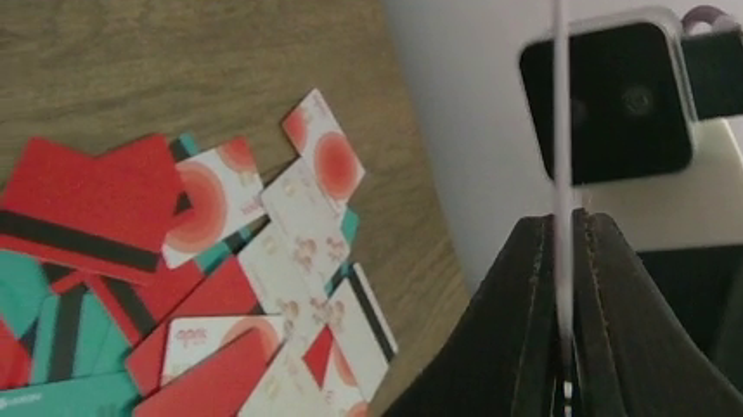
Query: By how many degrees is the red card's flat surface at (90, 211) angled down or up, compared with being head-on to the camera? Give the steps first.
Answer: Normal (right, down, forward): (0.77, -0.16, -0.62)
Result: Up by 10 deg
